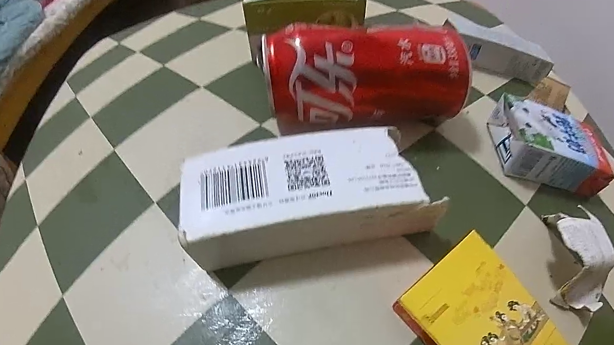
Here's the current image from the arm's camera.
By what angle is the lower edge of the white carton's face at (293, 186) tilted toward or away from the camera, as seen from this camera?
Toward the camera by 33°
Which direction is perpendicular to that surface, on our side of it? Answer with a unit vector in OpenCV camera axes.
[-0.02, -0.58, -0.81]
